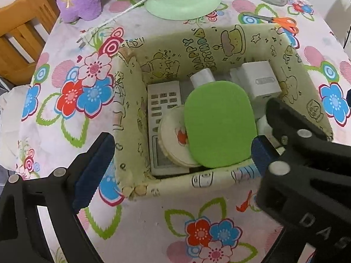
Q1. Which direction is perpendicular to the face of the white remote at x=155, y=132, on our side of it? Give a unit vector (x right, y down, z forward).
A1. x=-0.13, y=-0.26, z=-0.96

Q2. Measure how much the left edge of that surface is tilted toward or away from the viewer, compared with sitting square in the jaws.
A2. Away from the viewer by 7 degrees.

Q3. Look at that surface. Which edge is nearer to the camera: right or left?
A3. The right edge.

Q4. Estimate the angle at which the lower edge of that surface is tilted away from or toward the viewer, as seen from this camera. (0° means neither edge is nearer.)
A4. Toward the viewer by 15 degrees.

